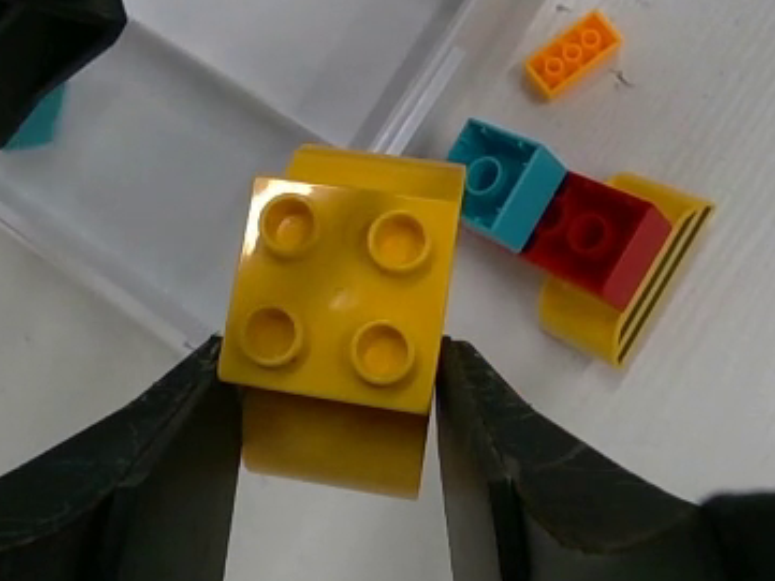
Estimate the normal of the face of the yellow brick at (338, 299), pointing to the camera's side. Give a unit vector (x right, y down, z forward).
(-0.05, -0.06, -1.00)

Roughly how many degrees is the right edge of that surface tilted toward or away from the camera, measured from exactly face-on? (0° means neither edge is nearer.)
Toward by 6 degrees

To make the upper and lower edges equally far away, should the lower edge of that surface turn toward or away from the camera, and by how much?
Turn it away from the camera by 3 degrees

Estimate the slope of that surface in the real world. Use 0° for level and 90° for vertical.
6 degrees

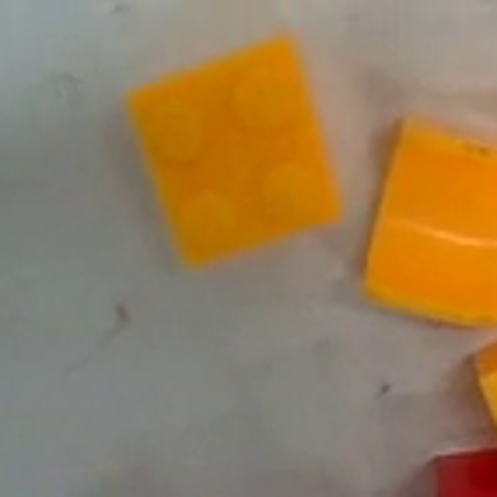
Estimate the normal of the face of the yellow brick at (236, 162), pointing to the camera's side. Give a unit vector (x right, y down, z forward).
(-0.03, 0.02, -1.00)

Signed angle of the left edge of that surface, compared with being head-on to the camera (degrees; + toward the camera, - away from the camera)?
-2

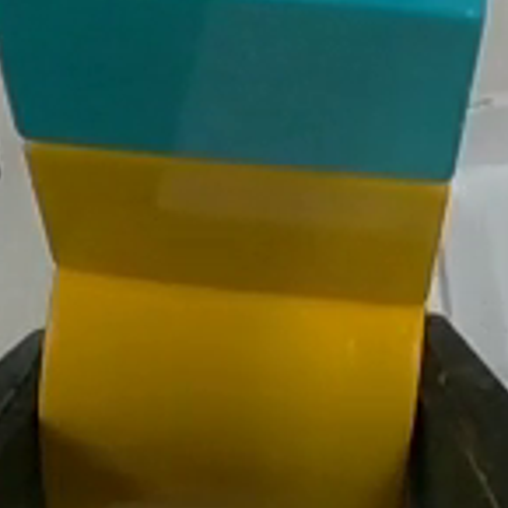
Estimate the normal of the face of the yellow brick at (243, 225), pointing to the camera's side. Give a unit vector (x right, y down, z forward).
(-0.12, 0.86, -0.51)

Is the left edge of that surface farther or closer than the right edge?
Farther

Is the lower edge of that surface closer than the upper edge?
No

